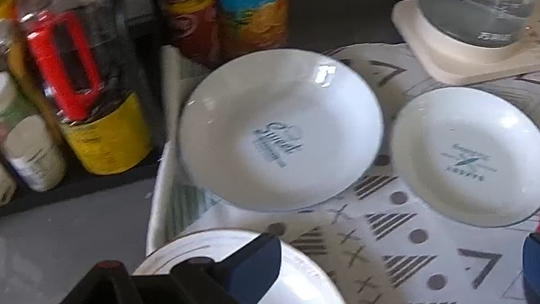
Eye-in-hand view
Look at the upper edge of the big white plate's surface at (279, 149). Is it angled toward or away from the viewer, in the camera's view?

away

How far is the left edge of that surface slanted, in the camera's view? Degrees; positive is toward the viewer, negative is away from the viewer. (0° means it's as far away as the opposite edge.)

-5

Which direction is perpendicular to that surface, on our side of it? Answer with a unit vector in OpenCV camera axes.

(-0.08, -0.57, -0.82)

